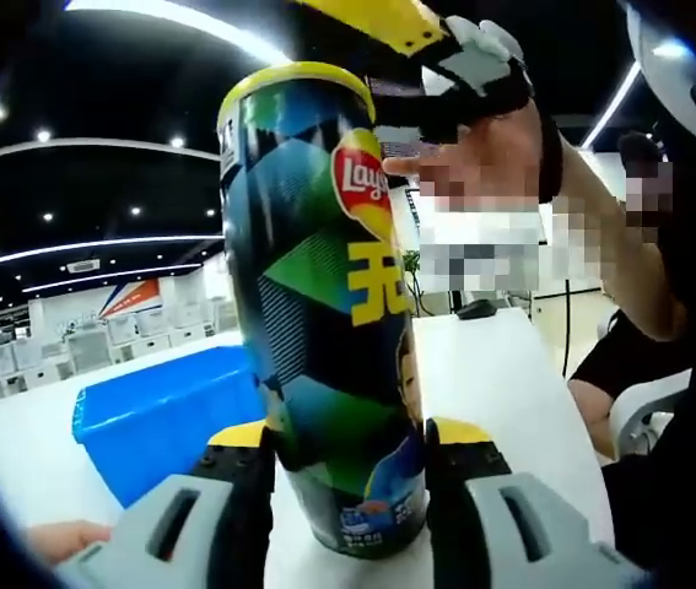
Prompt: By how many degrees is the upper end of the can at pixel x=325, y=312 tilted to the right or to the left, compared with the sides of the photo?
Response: left by 11 degrees

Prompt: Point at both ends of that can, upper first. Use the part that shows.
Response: x=287, y=64 and x=383, y=556

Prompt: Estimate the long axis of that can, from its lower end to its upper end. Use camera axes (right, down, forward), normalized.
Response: [-0.18, -0.98, -0.03]

